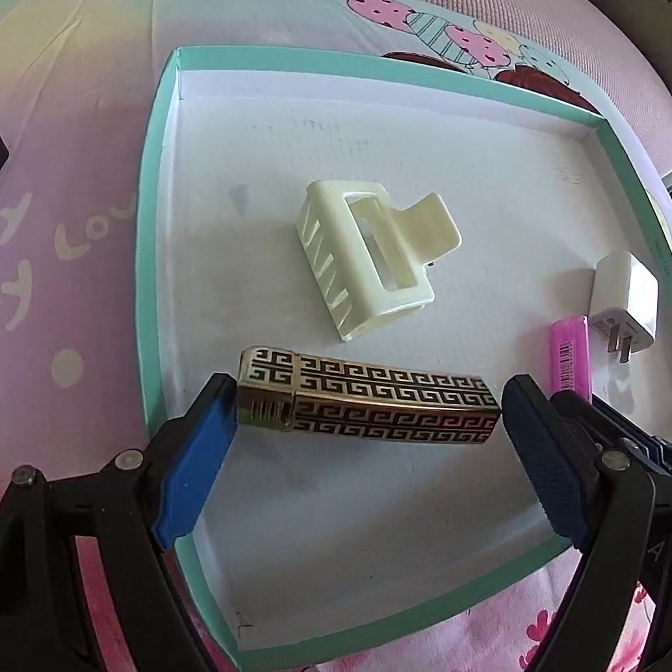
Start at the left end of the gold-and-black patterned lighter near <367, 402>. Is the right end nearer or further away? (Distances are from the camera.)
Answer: Further away
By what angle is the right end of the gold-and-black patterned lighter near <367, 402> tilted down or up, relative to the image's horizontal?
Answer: 8 degrees down
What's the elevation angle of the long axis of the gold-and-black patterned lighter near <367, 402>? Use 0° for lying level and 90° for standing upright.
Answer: 4 degrees
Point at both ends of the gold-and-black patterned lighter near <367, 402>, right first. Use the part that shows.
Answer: <499, 415> and <237, 380>
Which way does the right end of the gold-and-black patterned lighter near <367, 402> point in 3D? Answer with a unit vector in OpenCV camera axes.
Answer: (0.97, 0.18, 0.15)
